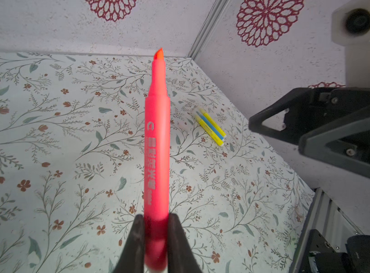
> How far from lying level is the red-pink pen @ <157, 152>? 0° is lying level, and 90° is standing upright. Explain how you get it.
Ends: upper <157, 48>; lower <155, 272>
Axis, lower to upper (right, down, forward): (0.01, -1.00, 0.01)
Up: (0.49, -0.57, -0.67)
Result: 34°
